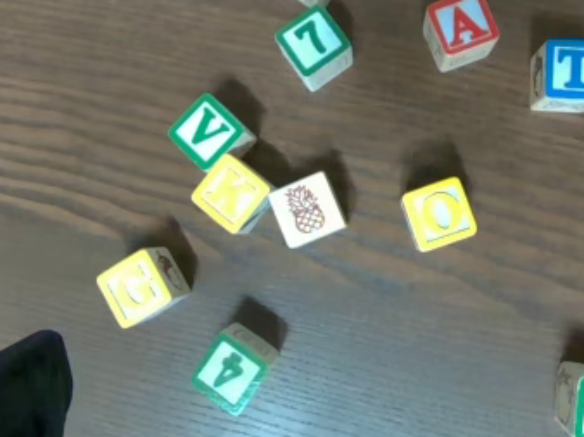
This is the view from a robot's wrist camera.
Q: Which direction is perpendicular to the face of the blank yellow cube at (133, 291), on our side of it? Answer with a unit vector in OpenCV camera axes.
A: (-0.15, -0.01, -0.99)
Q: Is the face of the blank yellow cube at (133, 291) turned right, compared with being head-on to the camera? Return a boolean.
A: False
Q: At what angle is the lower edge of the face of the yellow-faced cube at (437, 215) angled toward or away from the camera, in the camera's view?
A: 0 degrees
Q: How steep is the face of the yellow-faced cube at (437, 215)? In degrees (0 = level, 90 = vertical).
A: 2 degrees
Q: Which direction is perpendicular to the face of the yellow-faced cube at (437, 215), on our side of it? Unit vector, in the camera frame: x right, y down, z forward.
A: (-0.16, 0.00, -0.99)
